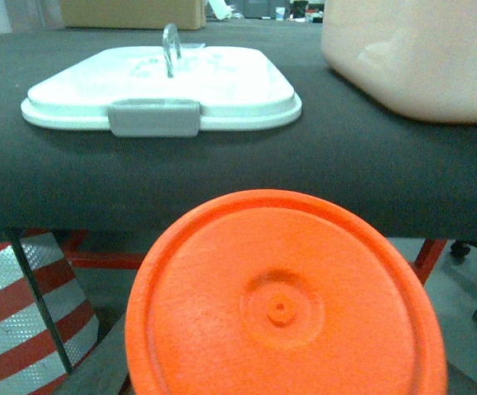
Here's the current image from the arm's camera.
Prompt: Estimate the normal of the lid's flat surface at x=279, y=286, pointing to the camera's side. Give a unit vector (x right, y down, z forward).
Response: (0.08, -0.26, -0.96)

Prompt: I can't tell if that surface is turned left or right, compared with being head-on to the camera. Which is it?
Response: Right.

